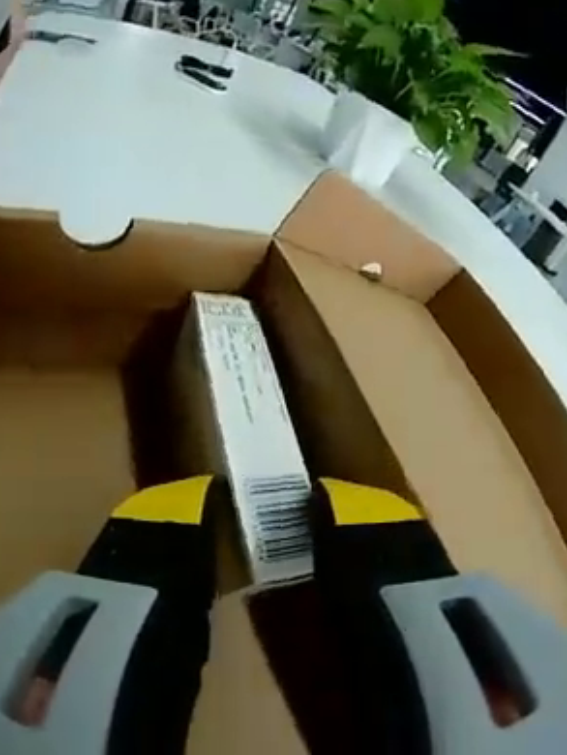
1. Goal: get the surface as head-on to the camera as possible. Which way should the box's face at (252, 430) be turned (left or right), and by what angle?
turn it left by 20°
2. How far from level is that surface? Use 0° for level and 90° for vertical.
5°
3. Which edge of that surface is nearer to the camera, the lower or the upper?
lower
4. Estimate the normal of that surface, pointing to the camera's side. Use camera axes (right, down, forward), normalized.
[0.36, -0.57, -0.74]
